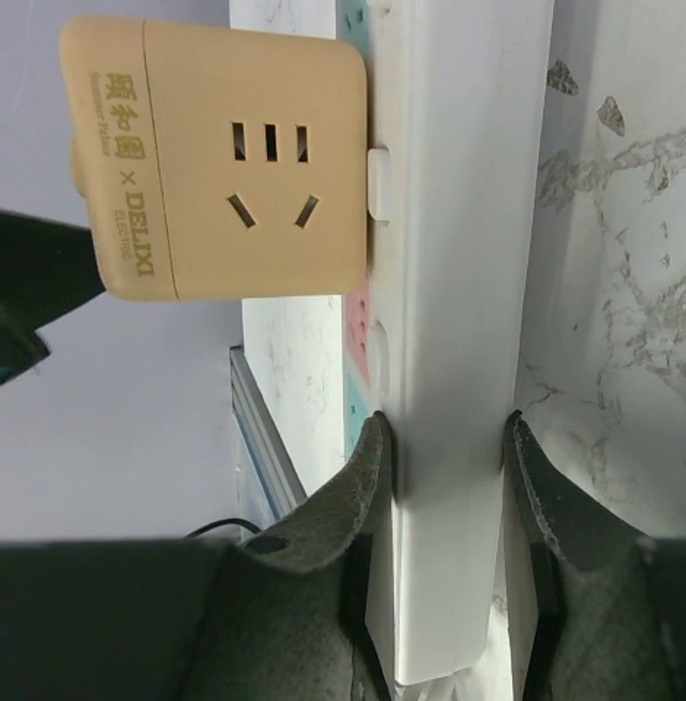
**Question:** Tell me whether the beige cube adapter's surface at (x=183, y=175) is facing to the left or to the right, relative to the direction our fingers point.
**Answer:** right

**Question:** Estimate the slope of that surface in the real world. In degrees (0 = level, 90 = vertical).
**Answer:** 77°

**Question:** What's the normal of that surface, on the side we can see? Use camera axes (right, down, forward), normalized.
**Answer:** [0.14, 0.35, -0.93]

